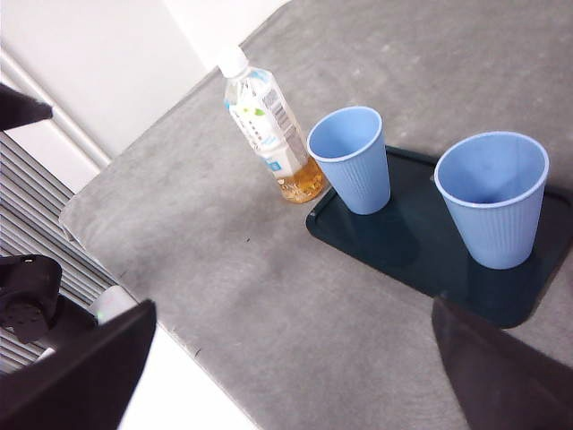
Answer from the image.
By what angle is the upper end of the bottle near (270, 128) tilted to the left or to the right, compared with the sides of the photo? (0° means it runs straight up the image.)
Left by 29 deg

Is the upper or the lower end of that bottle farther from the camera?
Lower

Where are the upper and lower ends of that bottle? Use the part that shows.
(227, 50) and (309, 200)

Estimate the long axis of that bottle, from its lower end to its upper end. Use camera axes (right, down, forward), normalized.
(-0.43, -0.70, -0.57)

